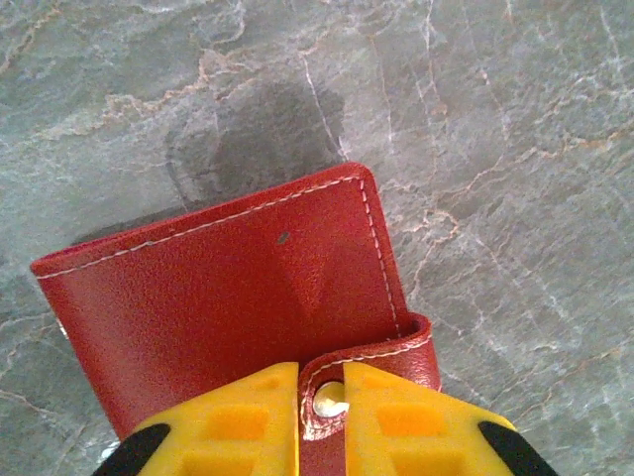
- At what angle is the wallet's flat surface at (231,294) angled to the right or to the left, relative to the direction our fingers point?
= 7 degrees to the right
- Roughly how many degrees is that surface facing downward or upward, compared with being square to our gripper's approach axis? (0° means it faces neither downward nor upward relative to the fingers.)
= 14 degrees upward
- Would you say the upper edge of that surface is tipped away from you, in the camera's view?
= no
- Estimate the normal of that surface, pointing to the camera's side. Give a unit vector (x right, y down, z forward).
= (0.11, 0.21, -0.97)
